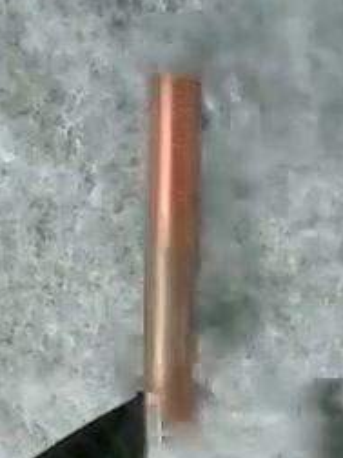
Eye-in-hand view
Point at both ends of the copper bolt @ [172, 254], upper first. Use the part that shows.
[174, 73] and [170, 429]
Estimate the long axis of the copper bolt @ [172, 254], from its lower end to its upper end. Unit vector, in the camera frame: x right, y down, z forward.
x=0.01, y=-0.94, z=-0.35
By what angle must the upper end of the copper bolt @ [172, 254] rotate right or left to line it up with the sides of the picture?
turn it left by 1 degree
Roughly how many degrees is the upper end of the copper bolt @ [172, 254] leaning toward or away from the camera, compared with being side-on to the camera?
toward by 23 degrees
